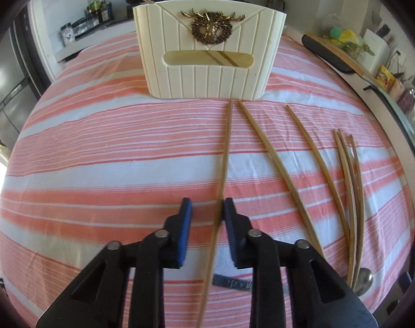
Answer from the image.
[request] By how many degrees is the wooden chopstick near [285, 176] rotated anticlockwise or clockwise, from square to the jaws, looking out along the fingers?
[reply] anticlockwise by 26°
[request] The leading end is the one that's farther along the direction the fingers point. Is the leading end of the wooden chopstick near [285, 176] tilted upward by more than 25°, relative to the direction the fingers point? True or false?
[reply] true
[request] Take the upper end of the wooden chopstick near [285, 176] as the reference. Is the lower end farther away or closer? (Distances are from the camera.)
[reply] closer
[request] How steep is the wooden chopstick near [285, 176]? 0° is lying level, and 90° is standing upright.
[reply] 0°
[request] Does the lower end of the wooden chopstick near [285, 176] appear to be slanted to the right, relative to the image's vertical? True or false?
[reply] true
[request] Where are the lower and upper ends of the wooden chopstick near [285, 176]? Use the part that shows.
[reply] [321, 258] and [236, 99]
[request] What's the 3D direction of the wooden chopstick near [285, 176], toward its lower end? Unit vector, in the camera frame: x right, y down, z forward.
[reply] x=0.34, y=0.84, z=-0.43
